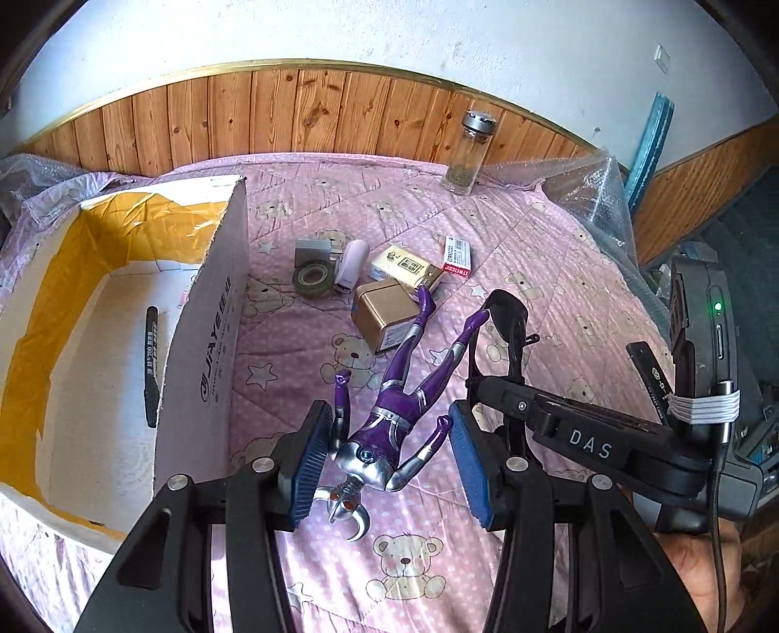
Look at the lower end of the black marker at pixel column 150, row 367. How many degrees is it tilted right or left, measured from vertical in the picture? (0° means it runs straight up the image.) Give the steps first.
Ends: lower column 154, row 428; upper column 154, row 306
Result: 0°

